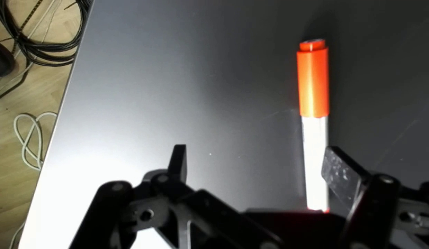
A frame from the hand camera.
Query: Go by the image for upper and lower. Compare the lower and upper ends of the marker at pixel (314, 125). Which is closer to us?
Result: the upper end
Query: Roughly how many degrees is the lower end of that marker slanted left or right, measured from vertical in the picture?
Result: 0°
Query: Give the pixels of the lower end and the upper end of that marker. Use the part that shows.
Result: (314, 211) and (314, 39)
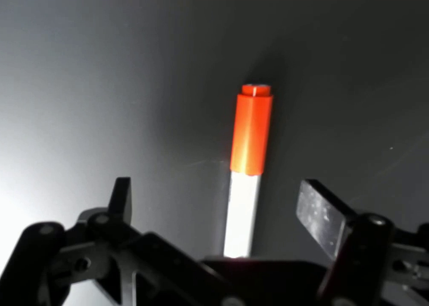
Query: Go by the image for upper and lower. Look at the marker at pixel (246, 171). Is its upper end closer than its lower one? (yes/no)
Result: yes
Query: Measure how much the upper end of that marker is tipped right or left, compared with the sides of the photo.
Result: right by 7°
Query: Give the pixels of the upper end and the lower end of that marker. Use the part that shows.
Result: (257, 84) and (234, 258)
